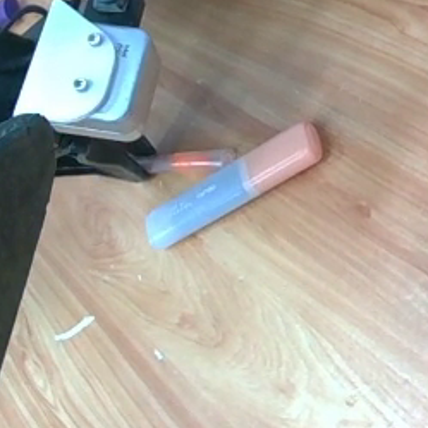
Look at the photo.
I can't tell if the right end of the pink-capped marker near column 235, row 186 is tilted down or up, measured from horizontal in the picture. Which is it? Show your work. Ends: right column 319, row 135; left column 147, row 238
Result: Up.
